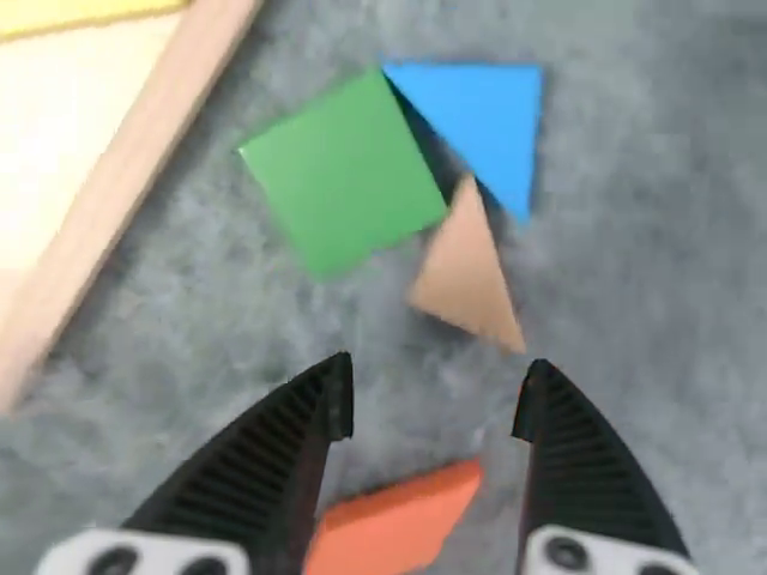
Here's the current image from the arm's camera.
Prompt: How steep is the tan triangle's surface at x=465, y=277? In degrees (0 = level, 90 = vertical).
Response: 2°.

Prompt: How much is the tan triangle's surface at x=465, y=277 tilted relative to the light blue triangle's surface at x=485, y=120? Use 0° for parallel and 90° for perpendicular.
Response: 3°.

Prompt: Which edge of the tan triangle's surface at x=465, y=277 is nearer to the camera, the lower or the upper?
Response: Upper.

